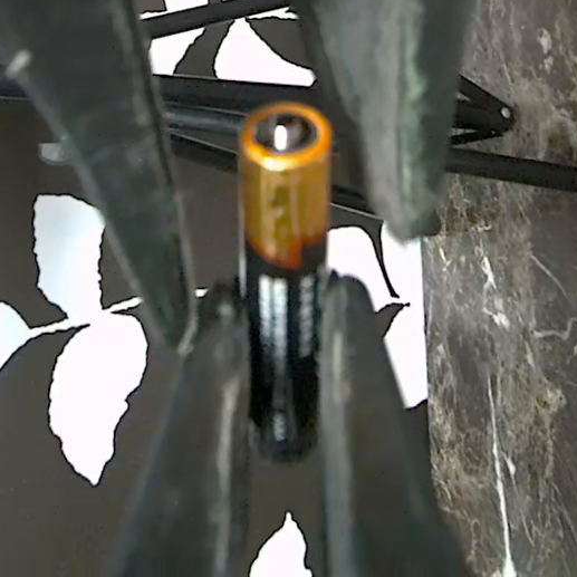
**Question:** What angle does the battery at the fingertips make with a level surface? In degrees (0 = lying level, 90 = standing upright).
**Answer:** 13 degrees.

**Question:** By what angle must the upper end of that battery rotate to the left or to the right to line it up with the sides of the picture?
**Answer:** Turn it 1 degree left.

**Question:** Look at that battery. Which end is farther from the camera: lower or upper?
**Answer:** Lower.

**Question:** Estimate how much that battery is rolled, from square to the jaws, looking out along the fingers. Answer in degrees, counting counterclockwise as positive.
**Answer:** -1

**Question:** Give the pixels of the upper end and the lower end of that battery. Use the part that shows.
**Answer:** 287,102 and 279,458

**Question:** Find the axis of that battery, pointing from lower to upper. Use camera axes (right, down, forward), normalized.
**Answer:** (0.03, -0.72, -0.70)

